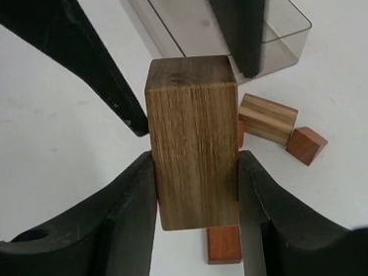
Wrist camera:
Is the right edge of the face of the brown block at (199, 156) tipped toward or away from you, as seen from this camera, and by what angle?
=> 5° away
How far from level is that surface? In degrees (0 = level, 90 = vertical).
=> 58°
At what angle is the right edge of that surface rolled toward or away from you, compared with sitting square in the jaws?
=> 6° away
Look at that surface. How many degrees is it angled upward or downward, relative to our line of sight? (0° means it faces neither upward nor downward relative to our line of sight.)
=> 28° down
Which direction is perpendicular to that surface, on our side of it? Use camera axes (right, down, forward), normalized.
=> (0.04, 0.43, -0.90)
